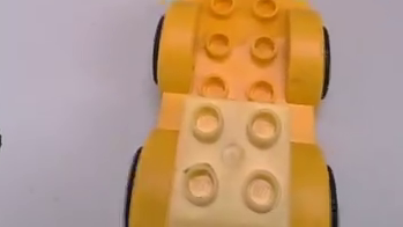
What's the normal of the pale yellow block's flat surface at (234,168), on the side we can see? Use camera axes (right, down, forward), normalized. (-0.09, -0.30, -0.95)
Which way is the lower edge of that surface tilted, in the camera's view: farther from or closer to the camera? Closer to the camera
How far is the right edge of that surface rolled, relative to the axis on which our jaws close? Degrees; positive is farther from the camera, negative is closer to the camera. -4
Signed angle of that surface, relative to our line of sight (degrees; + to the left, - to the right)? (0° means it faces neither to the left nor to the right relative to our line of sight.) 1
